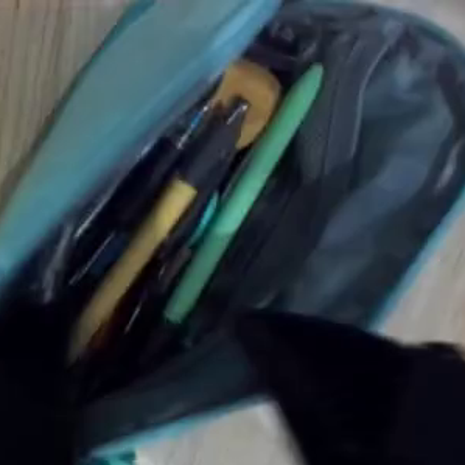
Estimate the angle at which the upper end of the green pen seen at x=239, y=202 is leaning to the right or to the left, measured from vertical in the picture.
30 degrees right
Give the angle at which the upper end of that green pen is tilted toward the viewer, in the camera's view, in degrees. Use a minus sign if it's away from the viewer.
-4
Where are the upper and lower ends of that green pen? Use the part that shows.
x=319, y=64 and x=169, y=322
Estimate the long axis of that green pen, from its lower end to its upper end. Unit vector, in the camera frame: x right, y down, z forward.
[0.48, -0.88, 0.02]
